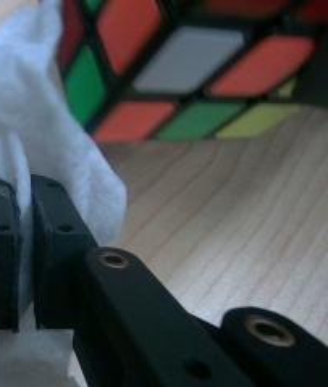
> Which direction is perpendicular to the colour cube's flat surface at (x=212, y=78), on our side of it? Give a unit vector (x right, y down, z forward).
[0.29, 0.91, -0.28]
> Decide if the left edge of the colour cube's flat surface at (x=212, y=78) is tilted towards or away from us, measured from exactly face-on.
Towards
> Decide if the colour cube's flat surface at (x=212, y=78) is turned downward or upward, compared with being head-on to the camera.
Down
